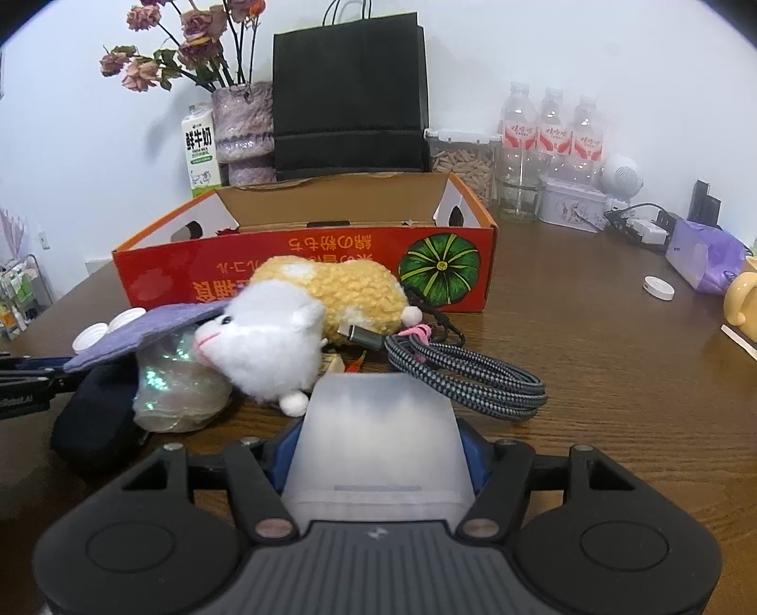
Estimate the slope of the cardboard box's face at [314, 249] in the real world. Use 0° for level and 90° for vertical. 89 degrees
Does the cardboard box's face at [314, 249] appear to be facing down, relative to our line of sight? Yes
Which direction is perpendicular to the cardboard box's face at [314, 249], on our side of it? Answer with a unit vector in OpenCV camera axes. [-0.05, 0.54, -0.84]
